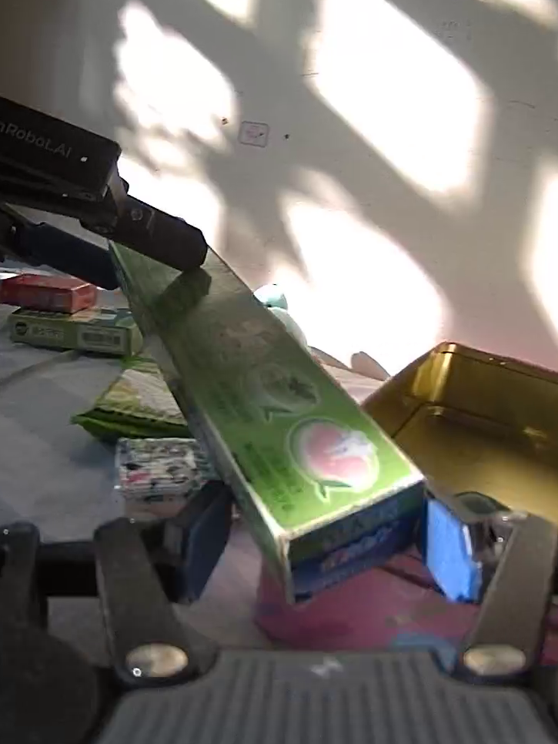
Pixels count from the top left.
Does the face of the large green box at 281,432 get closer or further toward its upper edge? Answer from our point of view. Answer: further
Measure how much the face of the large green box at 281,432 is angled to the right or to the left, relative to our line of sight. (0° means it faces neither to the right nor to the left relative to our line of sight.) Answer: to the left by 6°
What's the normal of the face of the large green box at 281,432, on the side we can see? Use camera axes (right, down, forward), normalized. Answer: (-0.07, -0.78, -0.62)
